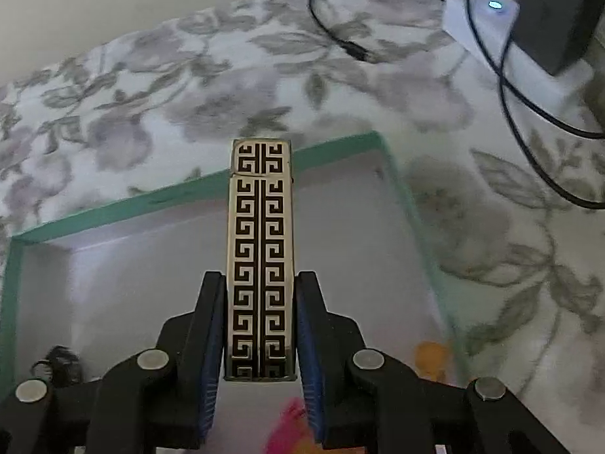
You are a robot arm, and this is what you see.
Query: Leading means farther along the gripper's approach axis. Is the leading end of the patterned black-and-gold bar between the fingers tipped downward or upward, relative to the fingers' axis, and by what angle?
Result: 47° up.
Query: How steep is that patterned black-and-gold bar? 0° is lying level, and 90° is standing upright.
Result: 5°.
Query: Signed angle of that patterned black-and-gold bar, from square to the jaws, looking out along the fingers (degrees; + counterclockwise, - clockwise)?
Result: -1
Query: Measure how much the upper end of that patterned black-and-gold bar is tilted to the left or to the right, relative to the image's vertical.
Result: 1° right.
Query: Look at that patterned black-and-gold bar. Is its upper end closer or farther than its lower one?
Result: Farther.
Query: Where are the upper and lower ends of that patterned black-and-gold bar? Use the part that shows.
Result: 263,139 and 261,381
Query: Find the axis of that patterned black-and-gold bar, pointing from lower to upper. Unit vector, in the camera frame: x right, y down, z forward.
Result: [-0.03, -0.94, 0.35]
